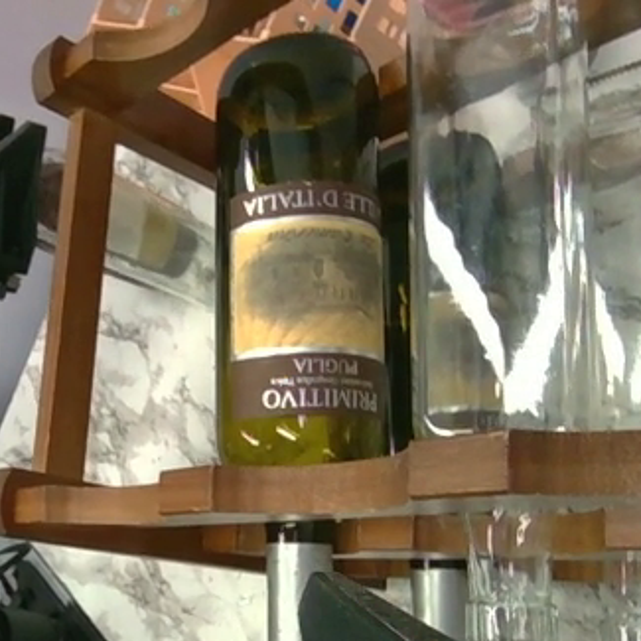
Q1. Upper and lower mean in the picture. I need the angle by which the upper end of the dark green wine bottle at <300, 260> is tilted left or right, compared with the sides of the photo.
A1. 1 degree left

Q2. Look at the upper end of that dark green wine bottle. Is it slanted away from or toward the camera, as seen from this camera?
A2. away from the camera

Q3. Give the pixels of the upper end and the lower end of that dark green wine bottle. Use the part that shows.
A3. <295, 33> and <305, 464>

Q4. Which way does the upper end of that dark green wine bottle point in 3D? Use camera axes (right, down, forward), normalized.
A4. [-0.04, -0.95, 0.31]

